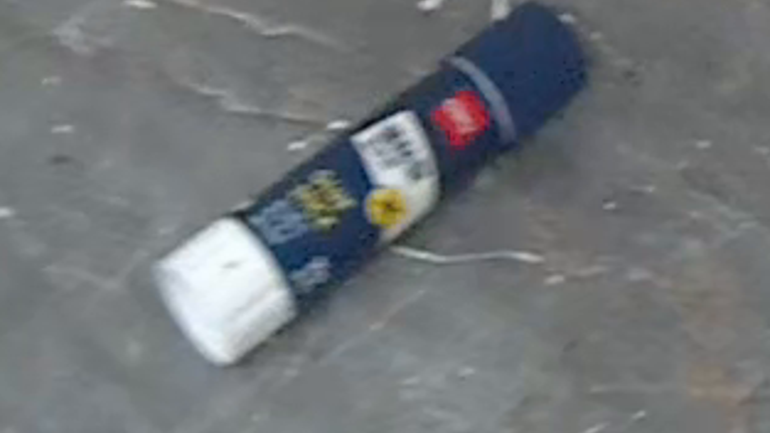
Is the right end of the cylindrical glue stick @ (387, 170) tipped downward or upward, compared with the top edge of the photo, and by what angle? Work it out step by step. Ends: right (572, 29); left (181, 327)
Result: Up by 37°.
